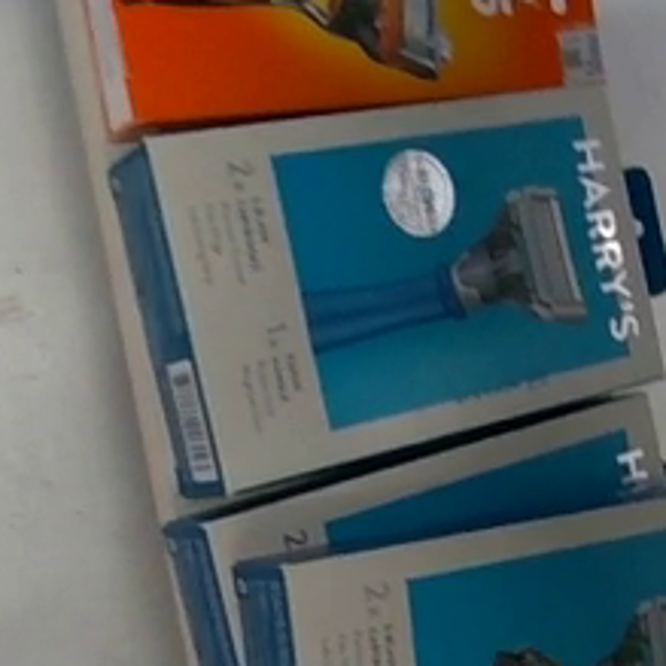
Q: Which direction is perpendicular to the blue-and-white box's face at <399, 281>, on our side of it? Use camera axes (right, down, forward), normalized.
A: (0.51, -0.15, -0.85)
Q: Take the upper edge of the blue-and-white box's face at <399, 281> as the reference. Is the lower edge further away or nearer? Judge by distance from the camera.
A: nearer
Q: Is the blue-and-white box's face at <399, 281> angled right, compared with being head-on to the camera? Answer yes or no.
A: yes
